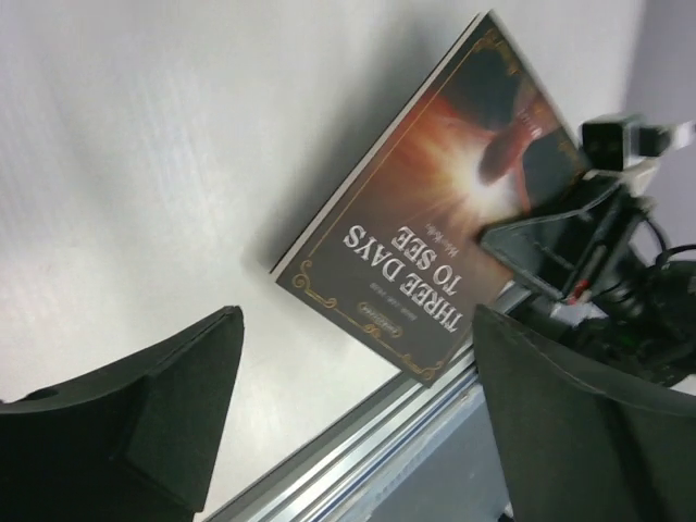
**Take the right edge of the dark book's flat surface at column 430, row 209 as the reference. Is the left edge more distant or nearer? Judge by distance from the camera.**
nearer

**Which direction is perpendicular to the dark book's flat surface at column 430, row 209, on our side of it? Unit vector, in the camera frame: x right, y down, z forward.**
[0.40, 0.26, -0.88]

